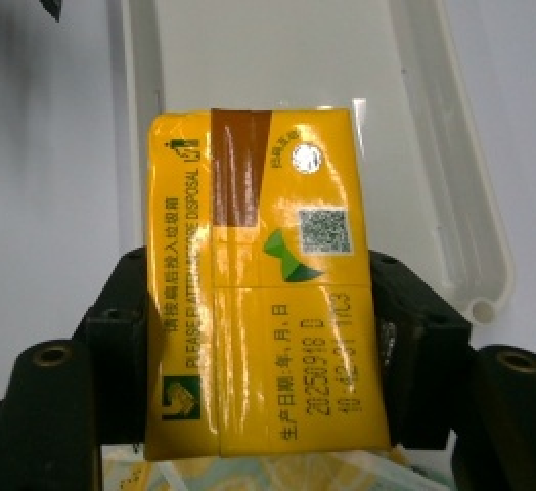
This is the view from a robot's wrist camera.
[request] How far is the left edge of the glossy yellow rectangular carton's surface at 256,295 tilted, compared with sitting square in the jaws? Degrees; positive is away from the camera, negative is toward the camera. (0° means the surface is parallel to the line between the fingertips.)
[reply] 3
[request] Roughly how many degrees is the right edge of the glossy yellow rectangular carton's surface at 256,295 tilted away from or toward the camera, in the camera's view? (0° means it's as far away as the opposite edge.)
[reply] away from the camera by 3°
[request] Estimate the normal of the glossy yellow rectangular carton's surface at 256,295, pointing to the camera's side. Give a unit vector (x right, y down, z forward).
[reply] (0.08, -0.22, -0.97)
